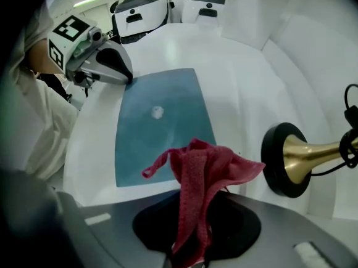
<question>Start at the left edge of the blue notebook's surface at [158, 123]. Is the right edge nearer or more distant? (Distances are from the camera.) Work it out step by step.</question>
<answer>Normal (right, down, forward): [-0.13, -0.35, -0.93]
Result: Nearer.</answer>
